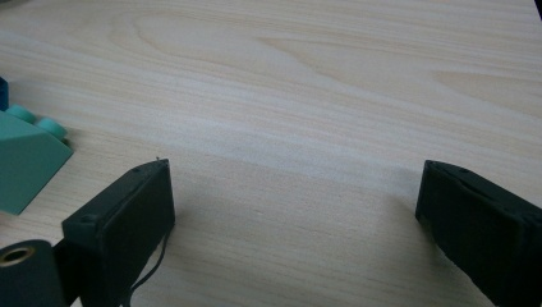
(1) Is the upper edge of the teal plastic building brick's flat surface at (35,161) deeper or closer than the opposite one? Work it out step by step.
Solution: Normal (right, down, forward): [0.91, 0.32, -0.27]
Result: closer
